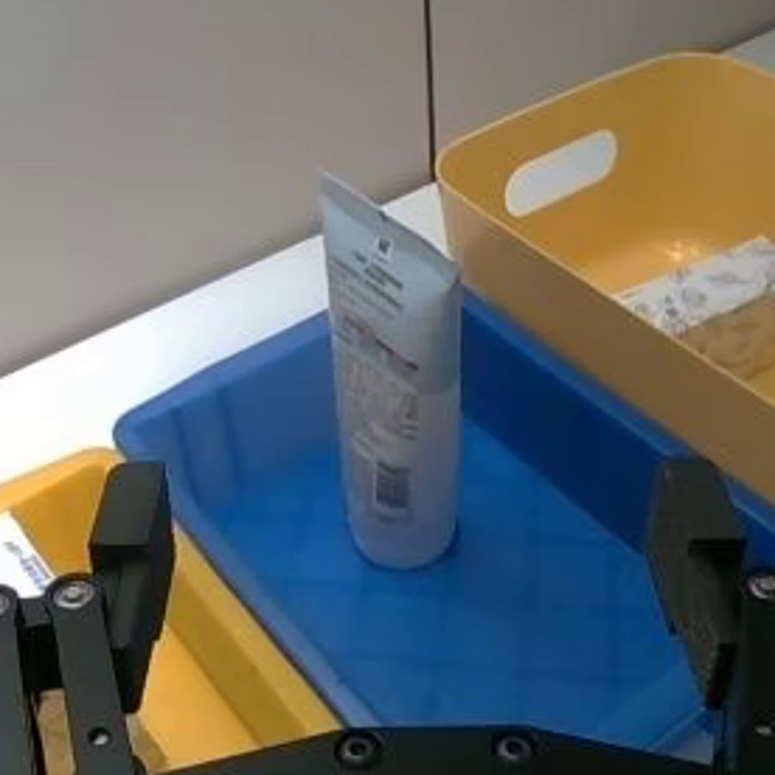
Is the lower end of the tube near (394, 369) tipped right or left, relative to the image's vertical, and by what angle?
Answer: Right by 5°
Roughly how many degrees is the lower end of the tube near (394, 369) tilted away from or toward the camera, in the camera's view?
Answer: Away from the camera by 45°
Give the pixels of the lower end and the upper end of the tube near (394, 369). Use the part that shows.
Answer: (411, 568) and (378, 169)
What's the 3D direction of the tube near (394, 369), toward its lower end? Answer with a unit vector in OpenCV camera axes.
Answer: x=0.07, y=0.71, z=0.70
